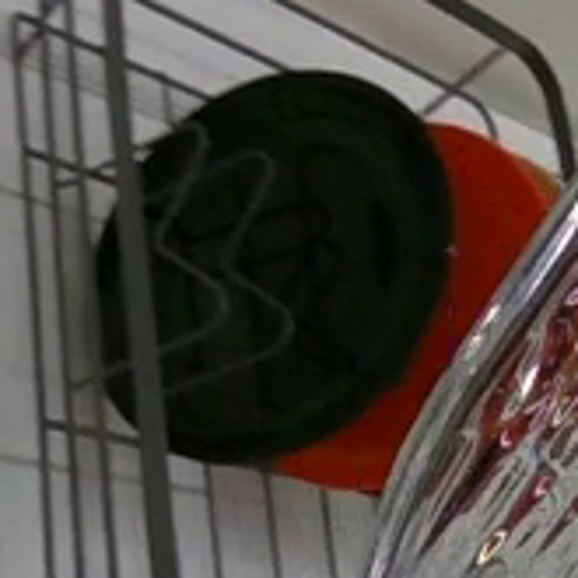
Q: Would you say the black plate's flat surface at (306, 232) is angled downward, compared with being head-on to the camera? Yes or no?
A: No
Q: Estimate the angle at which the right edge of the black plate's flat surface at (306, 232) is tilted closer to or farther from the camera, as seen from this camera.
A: Closer by 27 deg
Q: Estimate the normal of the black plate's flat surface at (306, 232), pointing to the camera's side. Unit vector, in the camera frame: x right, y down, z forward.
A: x=-0.43, y=-0.35, z=-0.83
